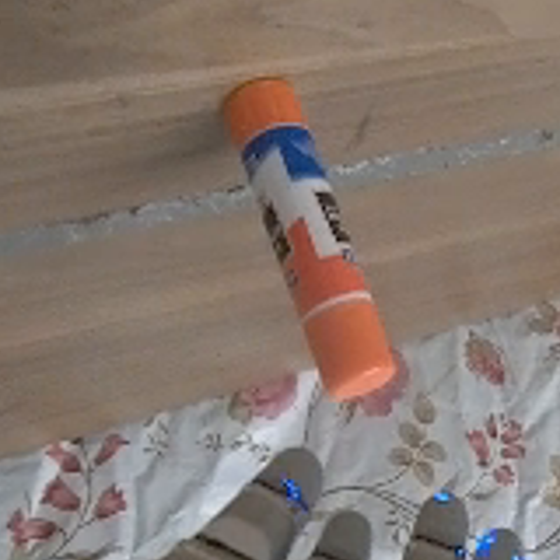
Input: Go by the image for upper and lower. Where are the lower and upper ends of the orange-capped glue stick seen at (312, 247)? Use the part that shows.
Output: (365, 394) and (252, 79)
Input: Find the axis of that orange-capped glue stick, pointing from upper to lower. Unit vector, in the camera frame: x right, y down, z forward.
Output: [0.32, 0.89, -0.33]
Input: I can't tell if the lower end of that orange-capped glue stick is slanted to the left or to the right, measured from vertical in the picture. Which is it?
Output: to the right
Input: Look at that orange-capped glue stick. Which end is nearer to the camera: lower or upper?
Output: the lower end
